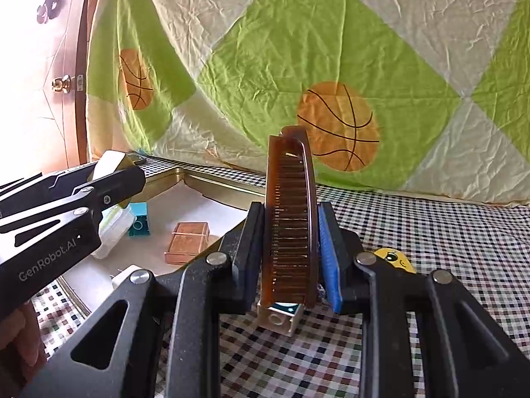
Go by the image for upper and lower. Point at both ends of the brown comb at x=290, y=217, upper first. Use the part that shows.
x=289, y=126 and x=292, y=307
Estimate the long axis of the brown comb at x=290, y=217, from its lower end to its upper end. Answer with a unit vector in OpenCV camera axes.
x=0.03, y=-0.92, z=0.40
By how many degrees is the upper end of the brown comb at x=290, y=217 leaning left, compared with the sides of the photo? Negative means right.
1
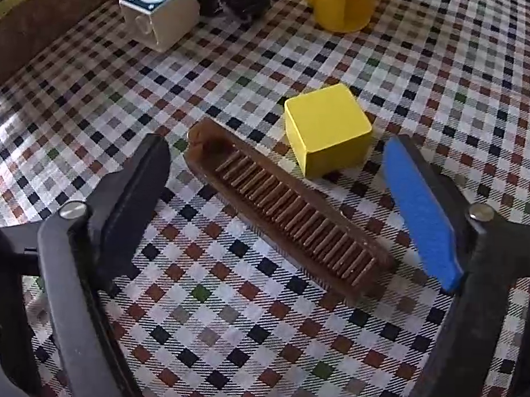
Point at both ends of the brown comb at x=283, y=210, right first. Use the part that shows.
x=381, y=283 and x=190, y=129
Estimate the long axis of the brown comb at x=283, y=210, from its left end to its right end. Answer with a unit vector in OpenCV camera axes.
x=0.72, y=0.63, z=-0.30
